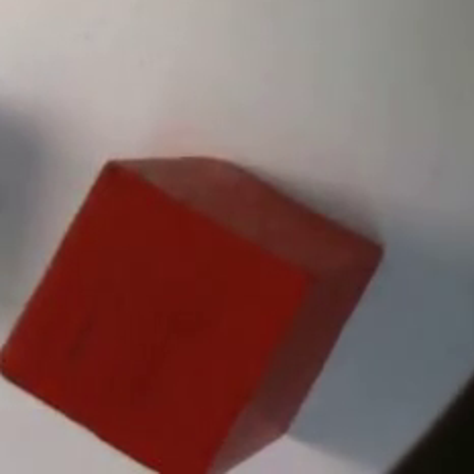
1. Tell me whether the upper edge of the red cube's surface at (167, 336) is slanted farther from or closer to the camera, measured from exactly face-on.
Closer
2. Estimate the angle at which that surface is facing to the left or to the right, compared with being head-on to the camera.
Left by 25°
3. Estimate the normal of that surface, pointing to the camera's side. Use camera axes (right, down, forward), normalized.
(-0.38, 0.07, -0.92)
